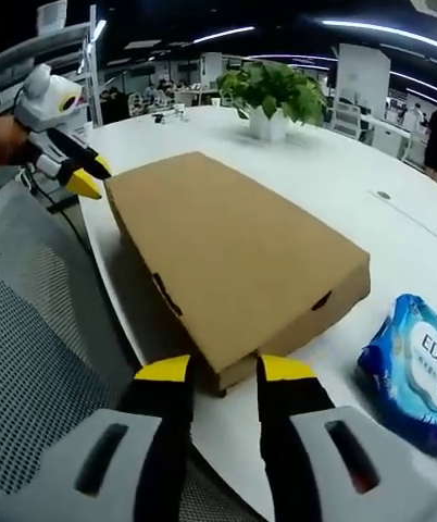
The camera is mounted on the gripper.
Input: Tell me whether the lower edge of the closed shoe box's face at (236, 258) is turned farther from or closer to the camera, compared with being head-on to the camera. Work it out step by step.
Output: Normal (right, down, forward): (-0.05, -0.71, -0.71)
Result: closer
